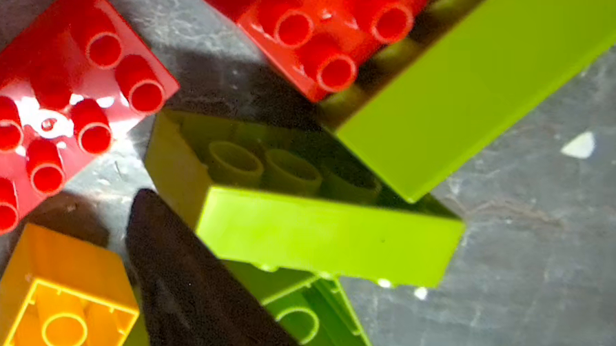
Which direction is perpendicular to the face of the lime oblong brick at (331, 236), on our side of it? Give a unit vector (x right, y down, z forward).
[0.52, 0.55, -0.66]
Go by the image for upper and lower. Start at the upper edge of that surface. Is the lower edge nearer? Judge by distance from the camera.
nope
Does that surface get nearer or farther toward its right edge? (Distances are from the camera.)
farther
